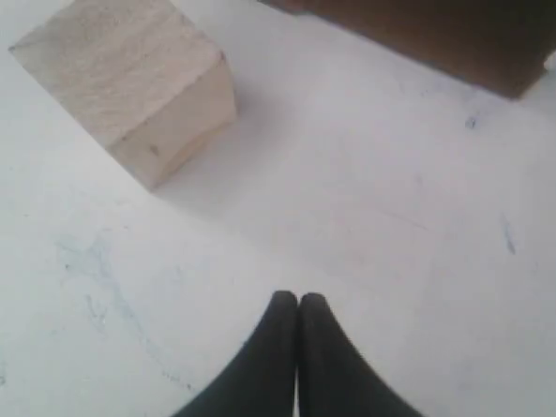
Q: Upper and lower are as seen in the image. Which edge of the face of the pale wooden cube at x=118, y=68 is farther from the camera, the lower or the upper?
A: the upper edge
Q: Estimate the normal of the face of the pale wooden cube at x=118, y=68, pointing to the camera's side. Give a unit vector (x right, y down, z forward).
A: (0.02, -0.23, -0.97)
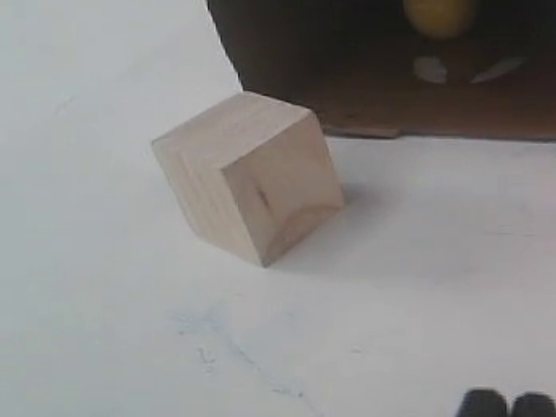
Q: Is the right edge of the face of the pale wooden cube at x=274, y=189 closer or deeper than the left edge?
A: deeper
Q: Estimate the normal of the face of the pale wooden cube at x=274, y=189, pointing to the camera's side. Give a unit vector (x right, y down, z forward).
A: (0.61, 0.26, -0.75)
